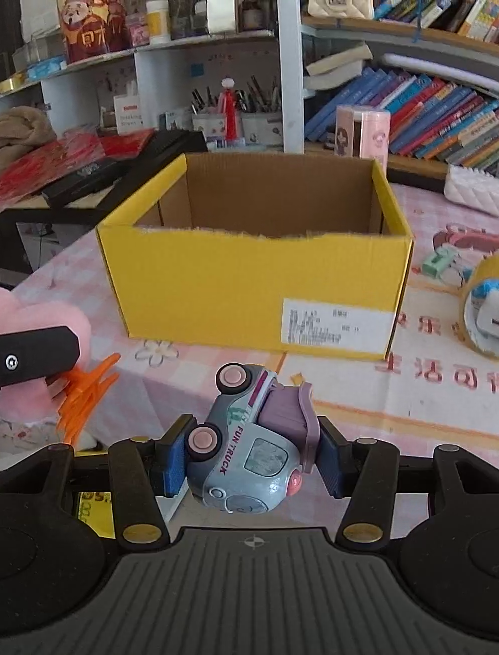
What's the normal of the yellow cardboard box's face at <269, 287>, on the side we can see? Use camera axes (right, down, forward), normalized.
x=-0.17, y=0.65, z=-0.74
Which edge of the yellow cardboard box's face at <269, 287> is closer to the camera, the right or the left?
Right
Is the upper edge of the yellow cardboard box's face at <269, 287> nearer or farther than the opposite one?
Nearer
